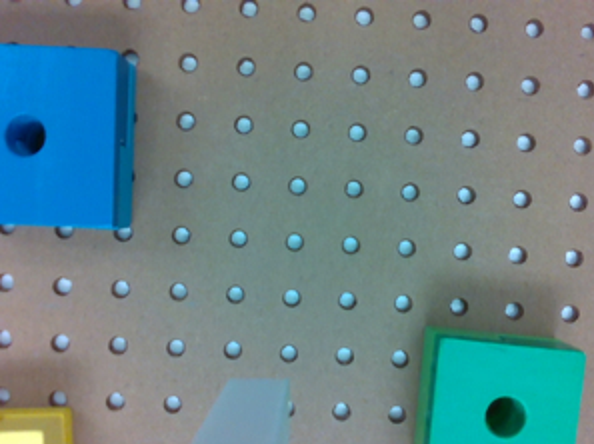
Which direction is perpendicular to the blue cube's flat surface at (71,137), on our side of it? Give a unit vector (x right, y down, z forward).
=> (0.00, 0.00, -1.00)
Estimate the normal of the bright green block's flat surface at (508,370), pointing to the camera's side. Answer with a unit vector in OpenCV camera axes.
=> (-0.01, 0.03, -1.00)
